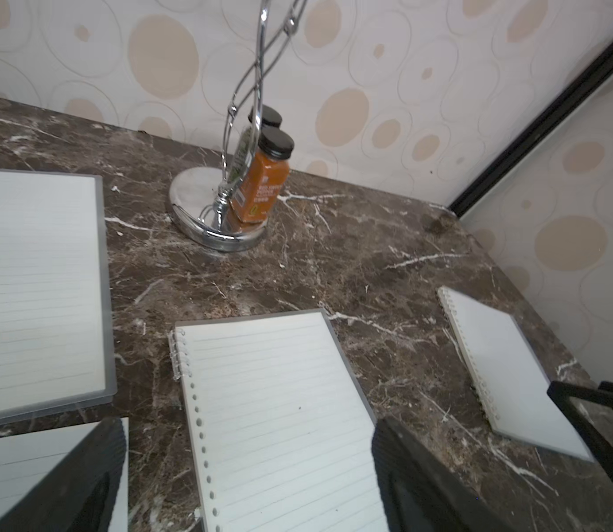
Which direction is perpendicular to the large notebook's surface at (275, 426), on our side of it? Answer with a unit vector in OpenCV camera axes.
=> x=0.47, y=-0.61, z=-0.63
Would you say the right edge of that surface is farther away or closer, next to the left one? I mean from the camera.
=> Farther away
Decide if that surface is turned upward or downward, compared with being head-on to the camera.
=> Up
